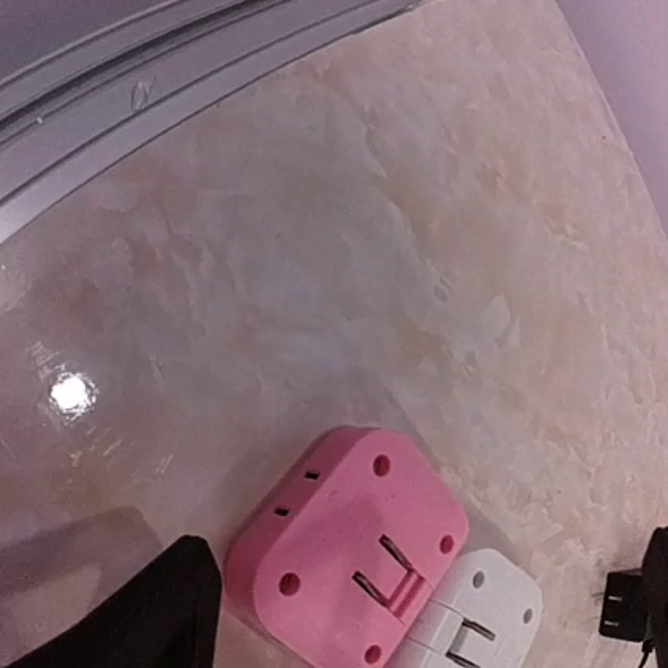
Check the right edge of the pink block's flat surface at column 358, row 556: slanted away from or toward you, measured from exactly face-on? away
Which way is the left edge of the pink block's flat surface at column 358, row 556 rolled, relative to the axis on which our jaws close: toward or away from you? toward
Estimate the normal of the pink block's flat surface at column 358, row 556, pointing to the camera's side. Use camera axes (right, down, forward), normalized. x=0.57, y=-0.08, z=-0.82
